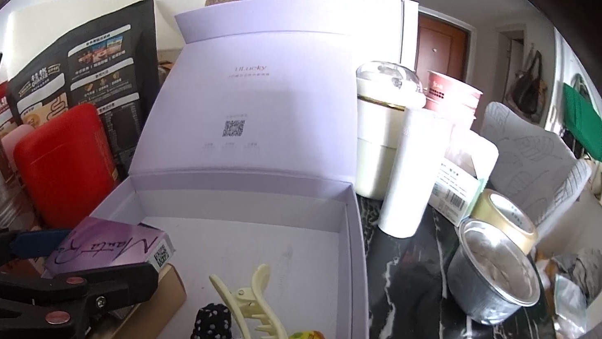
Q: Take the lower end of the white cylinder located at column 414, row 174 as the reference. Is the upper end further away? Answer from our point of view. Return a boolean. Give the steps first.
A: Ends: upper column 433, row 111; lower column 391, row 236
Axis, lower to upper (right, down, forward): (0.09, -0.90, -0.43)
Result: False
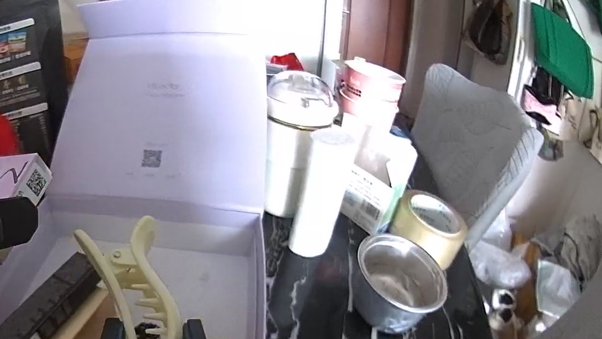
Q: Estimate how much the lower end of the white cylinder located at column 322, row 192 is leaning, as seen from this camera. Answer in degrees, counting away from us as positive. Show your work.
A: Ends: lower column 305, row 257; upper column 335, row 126
Axis, upper to lower (right, down, forward): (-0.17, 0.88, 0.45)
Result: 30
